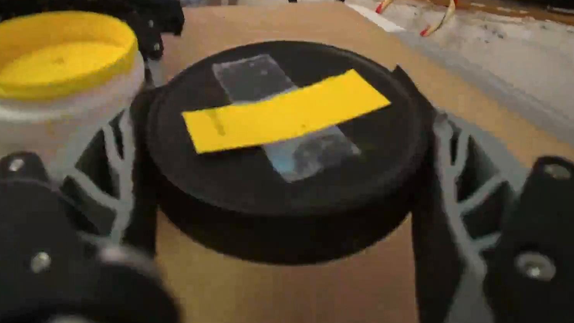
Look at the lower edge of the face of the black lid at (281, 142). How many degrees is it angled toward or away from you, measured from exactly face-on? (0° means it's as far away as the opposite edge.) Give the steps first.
Normal (right, down, forward): x=-0.03, y=-0.66, z=-0.75
Result: 44 degrees toward

